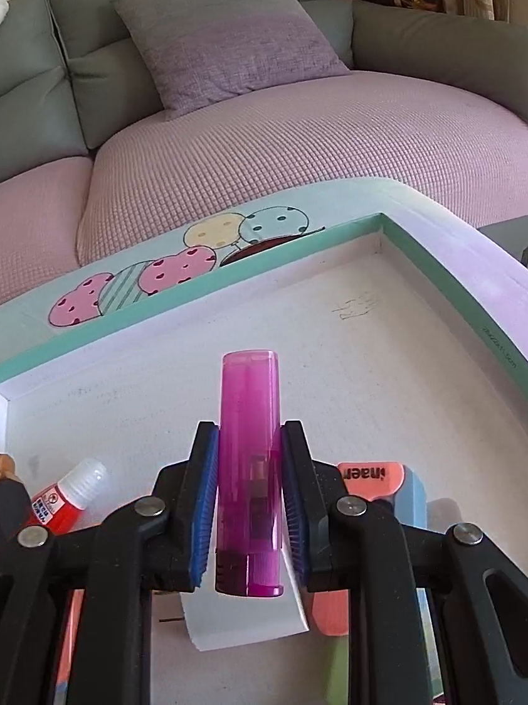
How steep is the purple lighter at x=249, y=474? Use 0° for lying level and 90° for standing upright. 17 degrees
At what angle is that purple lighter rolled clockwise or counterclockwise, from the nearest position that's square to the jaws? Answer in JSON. {"direction": "counterclockwise", "degrees": 1}
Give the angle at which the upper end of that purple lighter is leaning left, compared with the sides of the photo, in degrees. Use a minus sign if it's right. 1
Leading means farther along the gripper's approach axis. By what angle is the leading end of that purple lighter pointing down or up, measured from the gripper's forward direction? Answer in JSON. {"direction": "up", "degrees": 49}
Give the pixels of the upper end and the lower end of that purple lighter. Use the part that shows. x=246, y=349 and x=251, y=598
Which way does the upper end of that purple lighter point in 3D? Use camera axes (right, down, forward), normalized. [-0.04, -0.92, 0.39]
